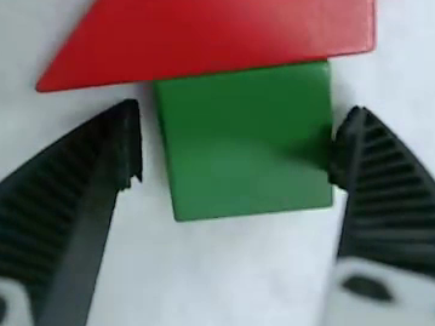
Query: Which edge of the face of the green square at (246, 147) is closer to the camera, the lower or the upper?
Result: the upper edge
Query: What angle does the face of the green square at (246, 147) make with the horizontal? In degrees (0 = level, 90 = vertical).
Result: 2°
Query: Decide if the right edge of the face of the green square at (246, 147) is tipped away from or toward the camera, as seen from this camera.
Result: away from the camera
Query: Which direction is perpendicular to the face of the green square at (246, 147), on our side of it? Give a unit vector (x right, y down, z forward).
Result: (0.09, 0.55, -0.83)
